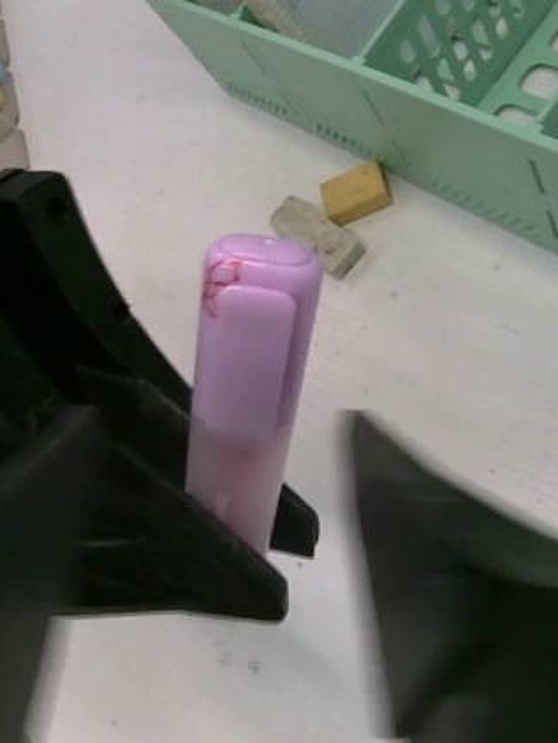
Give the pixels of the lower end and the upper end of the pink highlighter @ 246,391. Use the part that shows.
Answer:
227,549 and 266,236
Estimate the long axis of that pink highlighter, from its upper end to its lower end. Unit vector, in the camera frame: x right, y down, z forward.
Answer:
[-0.13, 0.80, 0.58]
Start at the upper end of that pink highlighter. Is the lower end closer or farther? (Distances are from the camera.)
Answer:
farther
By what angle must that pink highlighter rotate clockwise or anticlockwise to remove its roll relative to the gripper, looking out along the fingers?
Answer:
turn it anticlockwise by 6°
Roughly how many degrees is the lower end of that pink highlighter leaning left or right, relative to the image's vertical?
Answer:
left by 7°
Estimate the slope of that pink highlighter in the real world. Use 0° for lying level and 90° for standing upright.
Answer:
41°
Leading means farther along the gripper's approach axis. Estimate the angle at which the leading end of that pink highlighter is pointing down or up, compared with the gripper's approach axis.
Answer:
up by 73°
